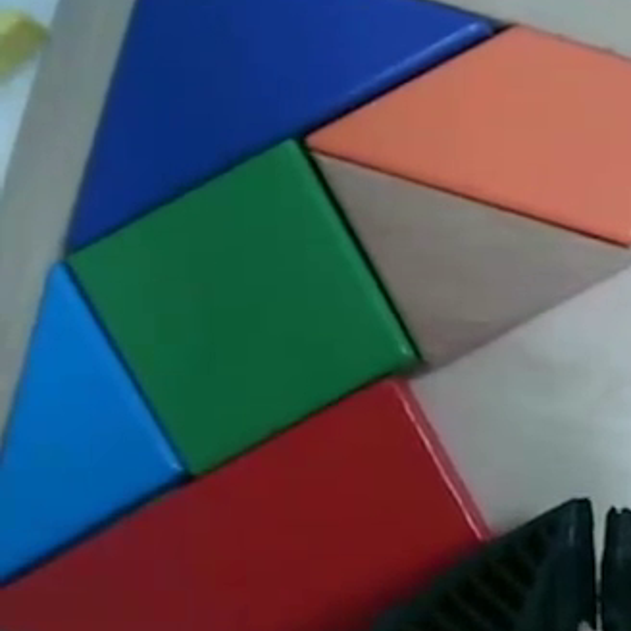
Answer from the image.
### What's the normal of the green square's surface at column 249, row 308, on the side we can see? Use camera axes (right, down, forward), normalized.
(-0.27, -0.09, -0.96)

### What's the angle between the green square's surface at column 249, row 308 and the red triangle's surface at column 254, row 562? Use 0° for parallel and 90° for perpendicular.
1°

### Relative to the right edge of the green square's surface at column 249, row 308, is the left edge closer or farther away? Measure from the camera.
Farther away

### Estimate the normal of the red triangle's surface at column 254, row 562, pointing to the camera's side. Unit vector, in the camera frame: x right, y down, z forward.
(-0.28, -0.07, -0.96)

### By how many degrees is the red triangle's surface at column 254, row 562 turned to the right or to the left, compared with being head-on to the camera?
20° left

